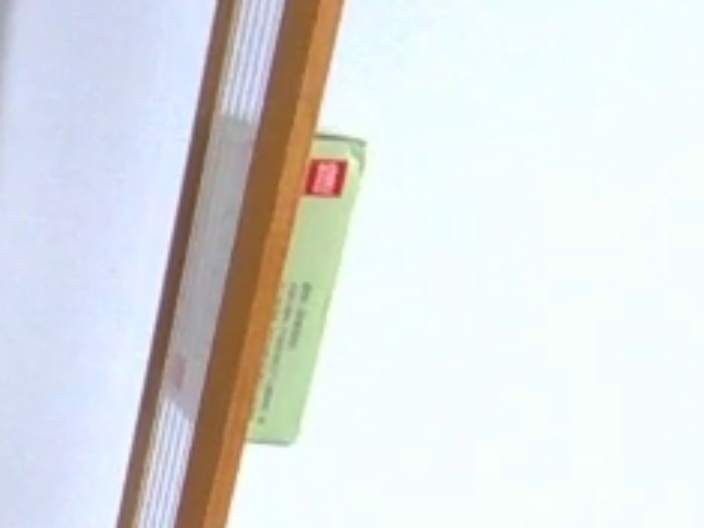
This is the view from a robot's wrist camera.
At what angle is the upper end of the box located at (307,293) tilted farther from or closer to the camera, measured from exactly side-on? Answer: closer to the camera by 13 degrees
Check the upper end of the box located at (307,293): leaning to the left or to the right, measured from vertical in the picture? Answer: to the right
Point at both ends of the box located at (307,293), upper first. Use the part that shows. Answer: (344,135) and (270,445)
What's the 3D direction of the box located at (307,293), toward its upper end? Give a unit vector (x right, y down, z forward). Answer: x=0.18, y=-0.96, z=-0.20
